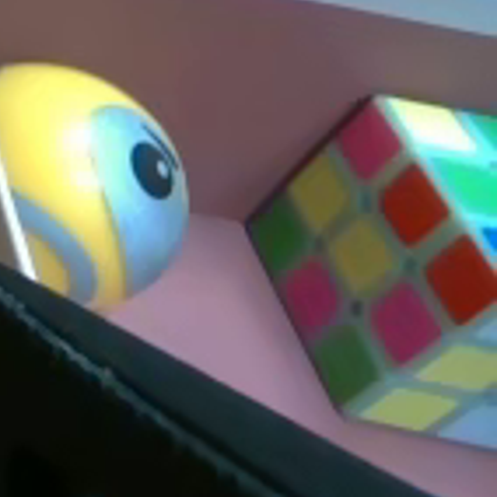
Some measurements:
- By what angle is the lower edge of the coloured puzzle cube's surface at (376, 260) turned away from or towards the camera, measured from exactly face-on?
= 9° towards.
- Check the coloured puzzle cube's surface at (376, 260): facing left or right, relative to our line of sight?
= Left.
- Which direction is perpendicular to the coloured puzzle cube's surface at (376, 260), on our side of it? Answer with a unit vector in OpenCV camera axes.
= x=-0.81, y=-0.11, z=-0.58
